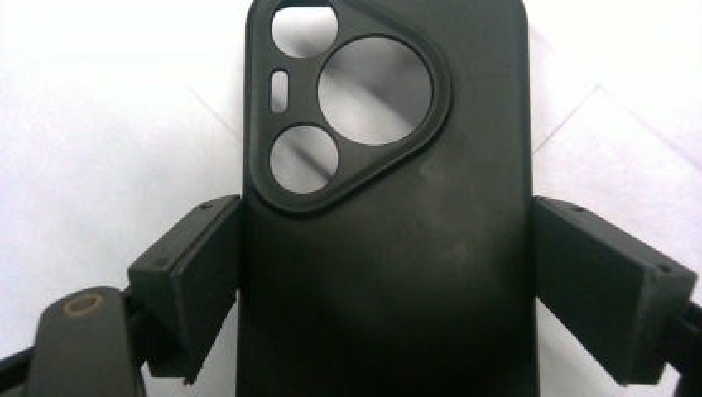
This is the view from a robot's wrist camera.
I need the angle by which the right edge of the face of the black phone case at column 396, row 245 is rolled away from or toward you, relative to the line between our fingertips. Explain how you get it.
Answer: Normal (right, down, forward): (-0.03, -0.04, -1.00)
Line between the fingertips: (1.00, 0.01, 0.01)
Result: 2 deg toward me.
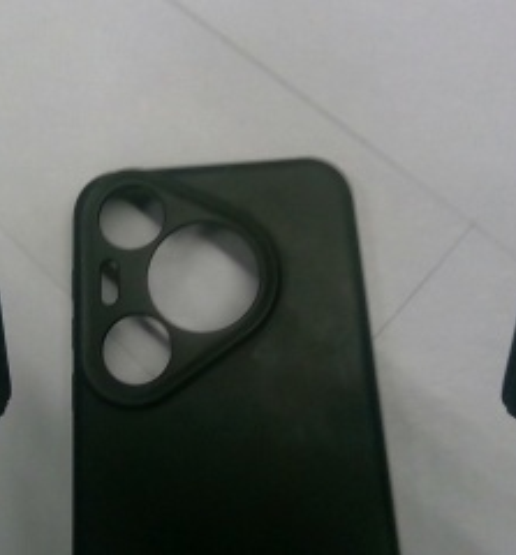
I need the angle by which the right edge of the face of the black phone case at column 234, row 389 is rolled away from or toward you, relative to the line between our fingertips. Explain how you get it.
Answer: Normal (right, down, forward): (0.05, -0.20, -0.98)
Line between the fingertips: (0.99, 0.01, 0.11)
Result: 3 deg toward me.
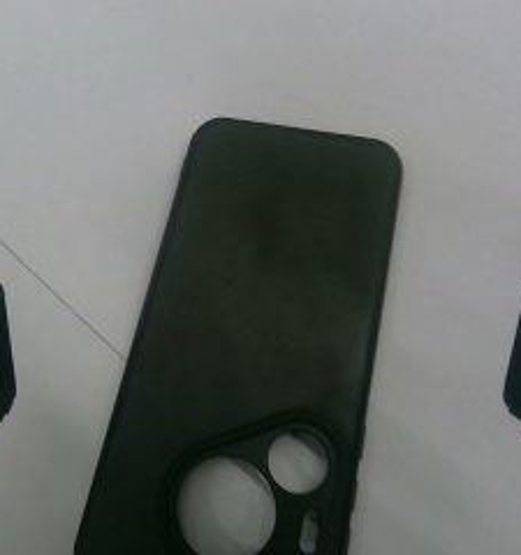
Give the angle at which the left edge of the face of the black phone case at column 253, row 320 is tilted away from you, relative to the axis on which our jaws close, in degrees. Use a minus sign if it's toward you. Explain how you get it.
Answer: Normal (right, down, forward): (0.00, -0.32, -0.95)
Line between the fingertips: (0.99, 0.01, 0.11)
Result: 6
